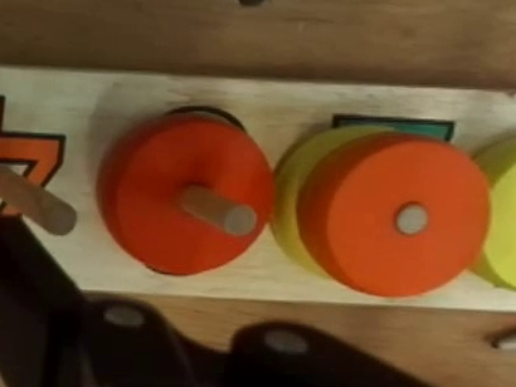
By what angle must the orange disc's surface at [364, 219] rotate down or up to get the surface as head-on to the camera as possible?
Turn it up by 17 degrees.
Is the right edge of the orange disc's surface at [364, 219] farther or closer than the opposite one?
Farther.
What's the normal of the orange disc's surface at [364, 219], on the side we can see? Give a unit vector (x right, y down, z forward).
x=0.40, y=0.24, z=-0.88
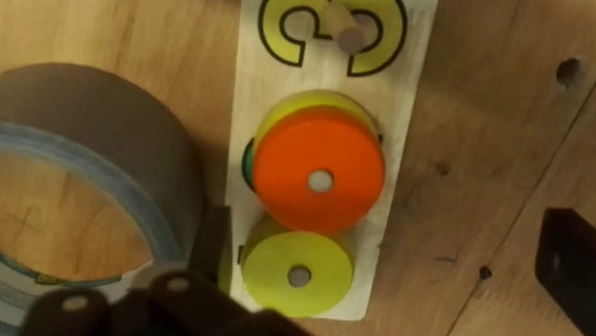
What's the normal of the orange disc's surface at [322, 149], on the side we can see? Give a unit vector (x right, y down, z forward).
x=-0.01, y=0.44, z=-0.90
